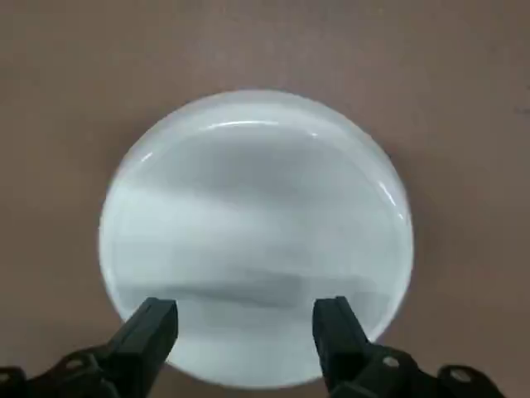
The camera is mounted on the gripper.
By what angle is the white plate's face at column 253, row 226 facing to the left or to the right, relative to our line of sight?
5 degrees to the left
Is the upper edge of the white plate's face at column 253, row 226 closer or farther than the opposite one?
Closer
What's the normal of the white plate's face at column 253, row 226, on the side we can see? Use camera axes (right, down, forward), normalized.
x=-0.04, y=0.27, z=-0.96
